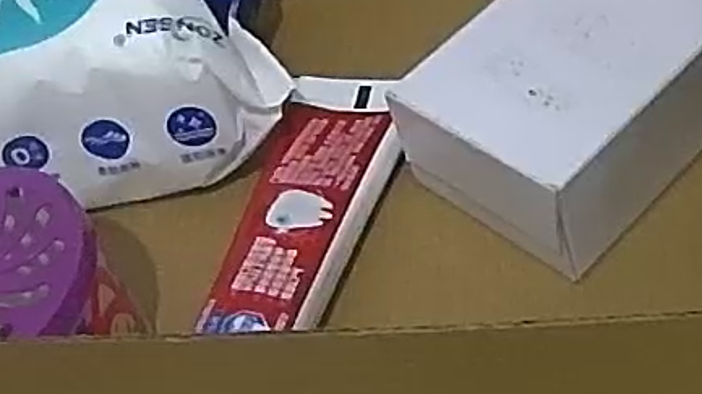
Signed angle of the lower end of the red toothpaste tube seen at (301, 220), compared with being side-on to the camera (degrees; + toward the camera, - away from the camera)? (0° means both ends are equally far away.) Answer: 37
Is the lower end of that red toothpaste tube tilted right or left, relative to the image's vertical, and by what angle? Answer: 27 degrees left.
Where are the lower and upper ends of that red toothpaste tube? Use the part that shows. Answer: (235, 354) and (369, 86)
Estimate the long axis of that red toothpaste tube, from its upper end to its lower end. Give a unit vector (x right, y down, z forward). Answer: [-0.34, 0.71, -0.62]
